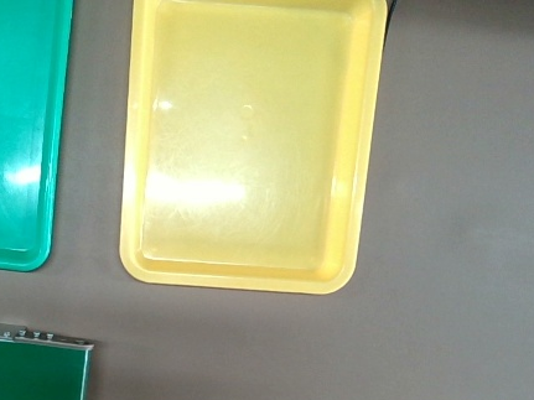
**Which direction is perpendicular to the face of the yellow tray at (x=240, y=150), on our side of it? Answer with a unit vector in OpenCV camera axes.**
[0.26, -0.06, -0.96]

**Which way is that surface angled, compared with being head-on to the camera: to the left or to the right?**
right

